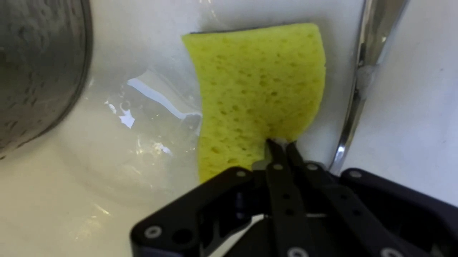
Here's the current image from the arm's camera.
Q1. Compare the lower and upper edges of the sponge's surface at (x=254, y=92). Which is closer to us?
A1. Upper

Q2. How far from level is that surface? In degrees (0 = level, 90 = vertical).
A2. 2°

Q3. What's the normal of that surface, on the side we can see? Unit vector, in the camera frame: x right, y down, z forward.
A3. x=-0.07, y=0.34, z=-0.94

